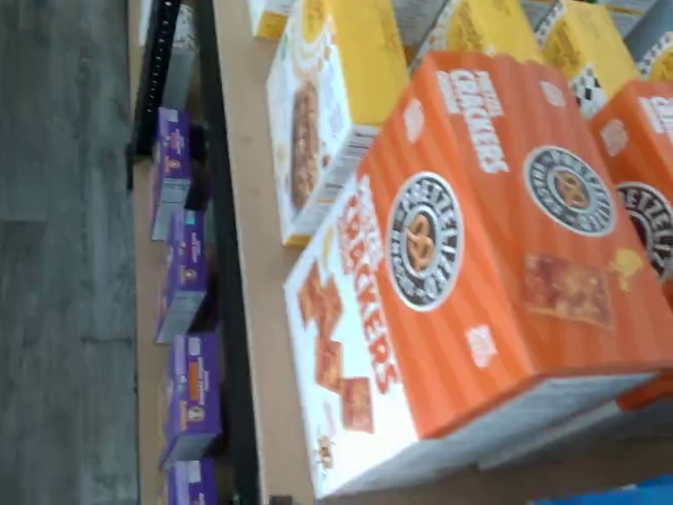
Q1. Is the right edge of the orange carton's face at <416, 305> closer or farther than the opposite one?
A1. closer

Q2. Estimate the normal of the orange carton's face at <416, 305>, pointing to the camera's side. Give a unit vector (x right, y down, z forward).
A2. (-0.92, -0.02, -0.40)

